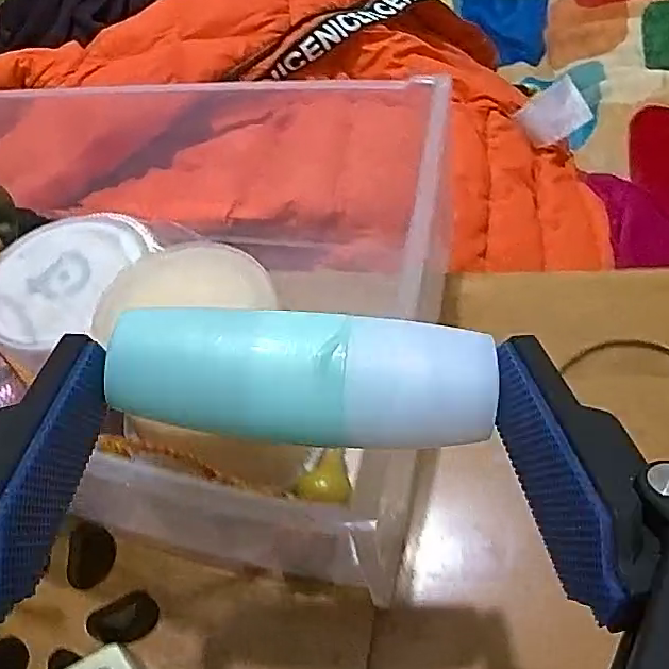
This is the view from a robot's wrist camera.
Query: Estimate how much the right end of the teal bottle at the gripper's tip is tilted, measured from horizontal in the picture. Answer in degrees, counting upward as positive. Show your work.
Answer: Ends: right [500, 391]; left [102, 356]
Result: -5
